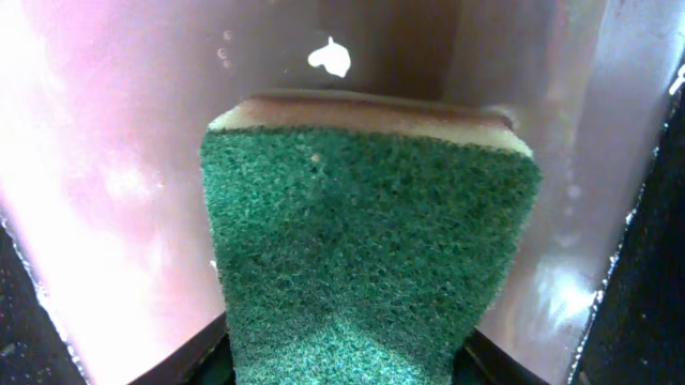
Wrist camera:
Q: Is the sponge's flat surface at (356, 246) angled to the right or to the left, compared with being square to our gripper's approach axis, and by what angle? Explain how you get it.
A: Normal (right, down, forward): x=-0.08, y=0.43, z=-0.90
Fingers: x=0.00, y=-0.42, z=0.91
Result: Left by 5 degrees
